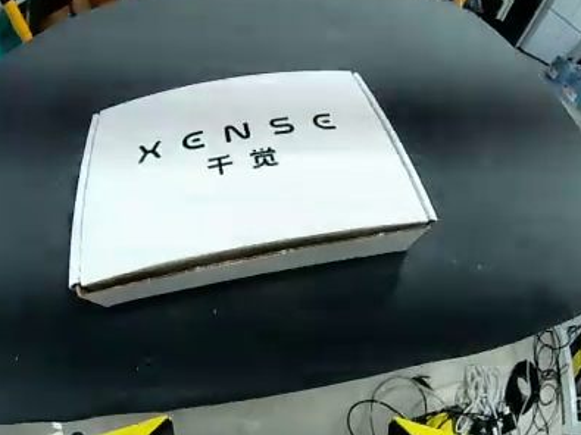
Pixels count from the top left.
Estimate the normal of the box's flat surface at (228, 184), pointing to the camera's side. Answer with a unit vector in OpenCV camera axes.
(0.07, -0.50, -0.86)

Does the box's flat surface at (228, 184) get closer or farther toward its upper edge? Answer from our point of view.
farther

